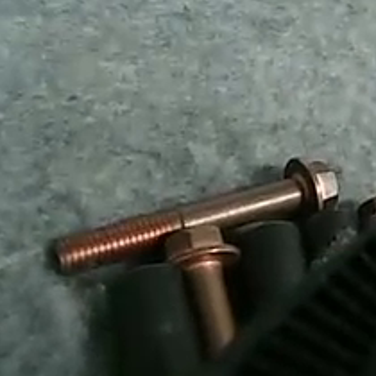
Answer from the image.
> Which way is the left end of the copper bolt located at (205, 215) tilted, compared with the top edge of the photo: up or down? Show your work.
Ends: left (54, 256); right (337, 179)
Result: down
